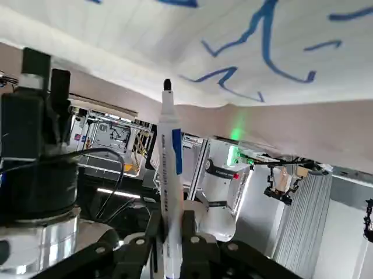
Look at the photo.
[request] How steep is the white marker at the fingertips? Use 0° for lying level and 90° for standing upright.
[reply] 73°
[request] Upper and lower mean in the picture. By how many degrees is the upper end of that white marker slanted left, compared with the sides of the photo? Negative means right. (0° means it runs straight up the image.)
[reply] 2
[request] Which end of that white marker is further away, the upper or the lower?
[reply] lower
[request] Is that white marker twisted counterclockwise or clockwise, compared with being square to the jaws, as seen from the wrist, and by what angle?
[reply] counterclockwise by 1°
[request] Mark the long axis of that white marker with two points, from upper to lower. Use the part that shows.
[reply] 167,79 and 174,278
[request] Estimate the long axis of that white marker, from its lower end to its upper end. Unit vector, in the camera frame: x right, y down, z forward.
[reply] [-0.02, -0.99, -0.13]
